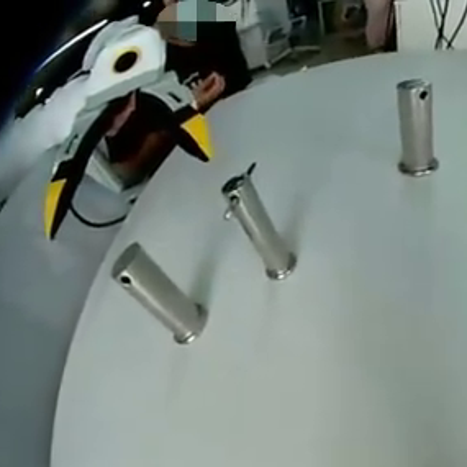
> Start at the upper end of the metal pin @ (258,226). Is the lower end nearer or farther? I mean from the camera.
farther
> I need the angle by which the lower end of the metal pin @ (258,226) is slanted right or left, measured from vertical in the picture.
31° right
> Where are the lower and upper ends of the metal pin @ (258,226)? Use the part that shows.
(288,275) and (230,178)
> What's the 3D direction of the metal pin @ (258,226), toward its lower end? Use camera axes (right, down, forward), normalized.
x=0.49, y=0.65, z=0.57
